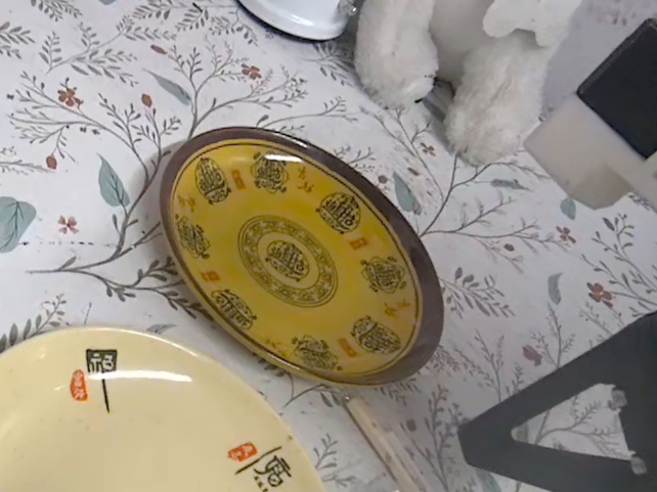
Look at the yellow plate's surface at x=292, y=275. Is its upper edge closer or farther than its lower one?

Farther

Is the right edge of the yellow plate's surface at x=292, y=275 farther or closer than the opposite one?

Farther

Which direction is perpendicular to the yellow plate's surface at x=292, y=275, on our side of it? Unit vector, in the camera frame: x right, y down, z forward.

[0.50, -0.65, -0.57]

